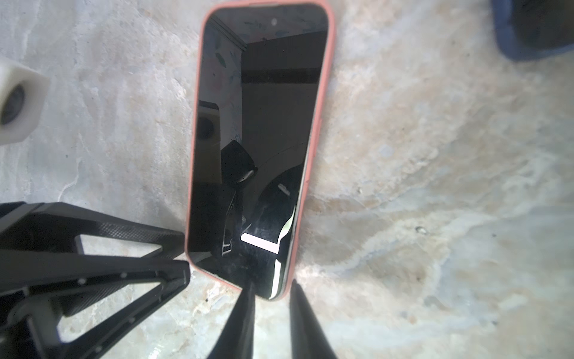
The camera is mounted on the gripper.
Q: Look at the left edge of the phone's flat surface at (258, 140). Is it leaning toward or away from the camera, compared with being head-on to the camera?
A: Away from the camera.
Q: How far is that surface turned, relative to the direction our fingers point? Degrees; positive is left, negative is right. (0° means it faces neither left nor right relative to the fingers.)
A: 19
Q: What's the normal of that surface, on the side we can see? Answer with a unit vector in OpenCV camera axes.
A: [-0.24, 0.14, -0.96]
